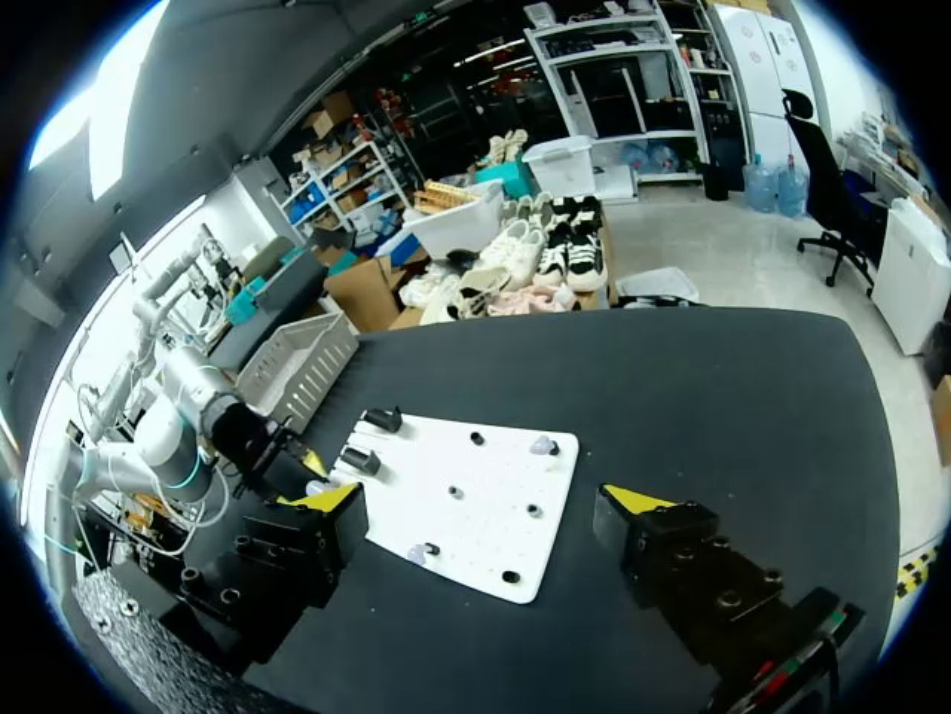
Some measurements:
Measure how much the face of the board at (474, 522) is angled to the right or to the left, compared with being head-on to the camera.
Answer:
To the left by 25°
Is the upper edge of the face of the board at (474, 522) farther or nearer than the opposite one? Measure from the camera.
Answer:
Farther
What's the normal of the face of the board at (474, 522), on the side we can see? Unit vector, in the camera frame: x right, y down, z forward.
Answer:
[-0.40, -0.66, -0.63]
